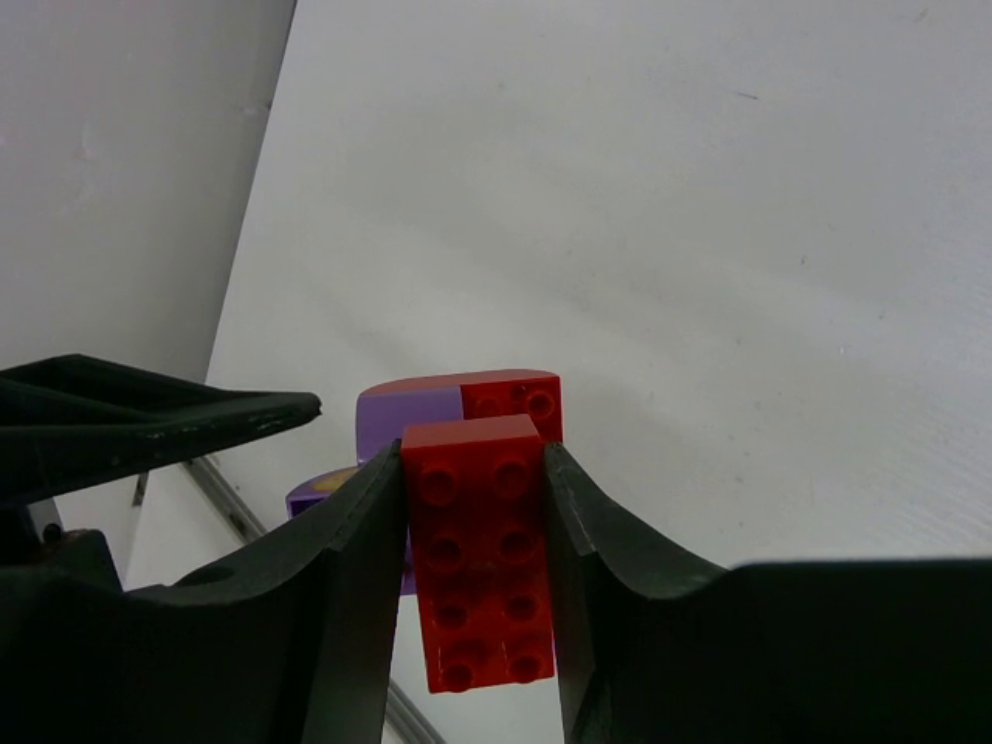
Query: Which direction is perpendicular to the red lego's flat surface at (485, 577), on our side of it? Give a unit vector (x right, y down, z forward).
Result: [0.05, 0.22, -0.97]
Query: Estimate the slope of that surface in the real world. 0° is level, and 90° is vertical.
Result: 43°.
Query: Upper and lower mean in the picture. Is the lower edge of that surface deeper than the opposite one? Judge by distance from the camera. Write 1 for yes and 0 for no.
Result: 1
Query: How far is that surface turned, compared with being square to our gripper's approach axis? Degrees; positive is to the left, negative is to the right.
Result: -4
